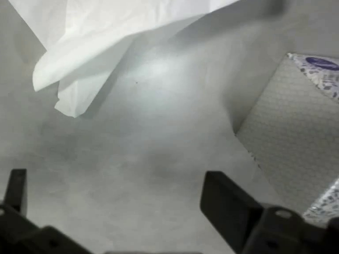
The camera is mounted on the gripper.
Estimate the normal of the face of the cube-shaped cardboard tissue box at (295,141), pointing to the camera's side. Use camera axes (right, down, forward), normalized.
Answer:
(-0.92, -0.09, -0.39)
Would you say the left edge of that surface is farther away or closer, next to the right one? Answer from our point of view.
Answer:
Farther away
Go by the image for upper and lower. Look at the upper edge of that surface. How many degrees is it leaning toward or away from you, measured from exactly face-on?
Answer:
7 degrees away
